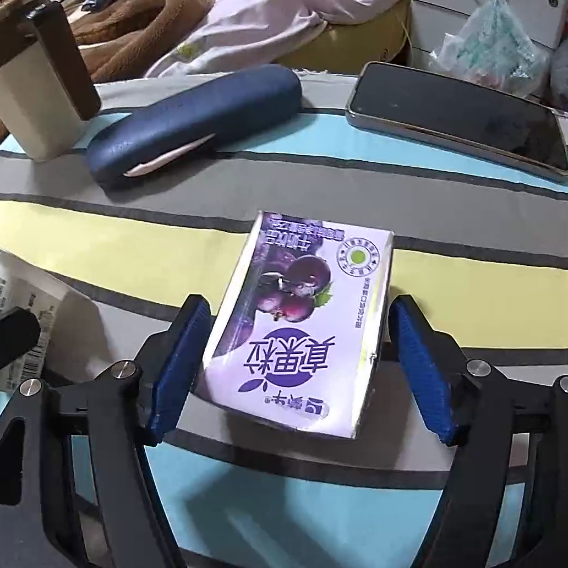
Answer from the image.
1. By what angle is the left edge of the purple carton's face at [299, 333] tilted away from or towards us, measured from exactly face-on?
3 degrees away from us
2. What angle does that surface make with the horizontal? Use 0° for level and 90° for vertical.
3 degrees
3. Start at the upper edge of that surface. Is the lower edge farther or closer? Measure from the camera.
Closer
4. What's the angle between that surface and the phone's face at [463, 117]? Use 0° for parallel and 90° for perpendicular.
3 degrees
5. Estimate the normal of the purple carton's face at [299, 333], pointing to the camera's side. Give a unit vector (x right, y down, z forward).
(-0.09, -0.40, -0.91)
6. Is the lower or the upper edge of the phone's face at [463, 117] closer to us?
The lower edge
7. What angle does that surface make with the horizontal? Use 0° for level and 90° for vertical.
5 degrees
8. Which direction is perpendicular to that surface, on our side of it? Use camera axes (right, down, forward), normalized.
(-0.13, -0.37, -0.92)
